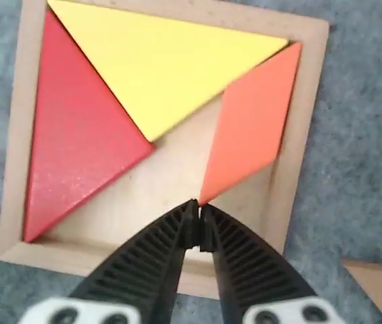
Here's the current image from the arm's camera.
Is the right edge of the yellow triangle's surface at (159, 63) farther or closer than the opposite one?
closer
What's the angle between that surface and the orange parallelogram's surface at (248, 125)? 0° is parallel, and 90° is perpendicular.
2 deg
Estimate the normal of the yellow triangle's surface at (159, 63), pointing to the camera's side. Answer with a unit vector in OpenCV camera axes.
[-0.08, 0.05, -1.00]
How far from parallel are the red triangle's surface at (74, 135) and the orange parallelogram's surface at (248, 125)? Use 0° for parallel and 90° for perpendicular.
2 deg
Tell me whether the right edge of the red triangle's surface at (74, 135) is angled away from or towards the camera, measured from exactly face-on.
towards
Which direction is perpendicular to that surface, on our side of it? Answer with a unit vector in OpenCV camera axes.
[-0.12, 0.10, -0.99]
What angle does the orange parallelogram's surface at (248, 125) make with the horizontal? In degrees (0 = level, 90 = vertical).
2 deg
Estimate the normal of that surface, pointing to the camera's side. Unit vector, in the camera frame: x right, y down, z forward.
[-0.09, 0.08, -0.99]
